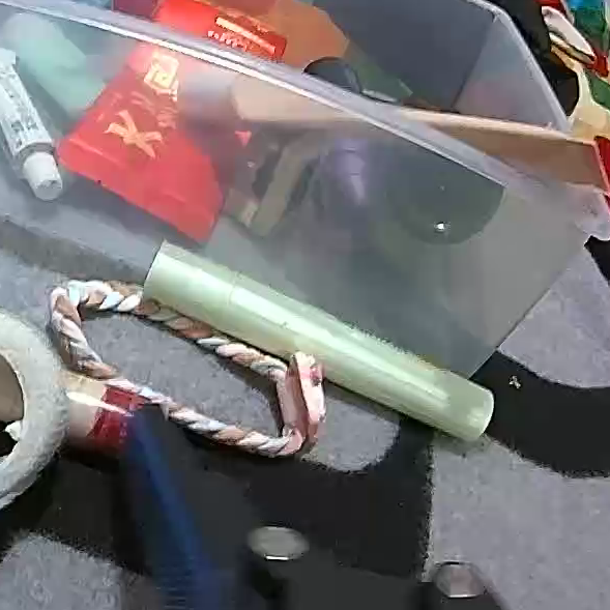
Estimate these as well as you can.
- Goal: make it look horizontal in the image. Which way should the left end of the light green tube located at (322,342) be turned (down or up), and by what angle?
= turn it down by 26 degrees
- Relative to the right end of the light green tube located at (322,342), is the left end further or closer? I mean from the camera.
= closer
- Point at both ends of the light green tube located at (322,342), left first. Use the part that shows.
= (151,263) and (487,425)
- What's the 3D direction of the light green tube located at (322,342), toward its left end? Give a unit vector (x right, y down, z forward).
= x=-0.89, y=-0.41, z=-0.19
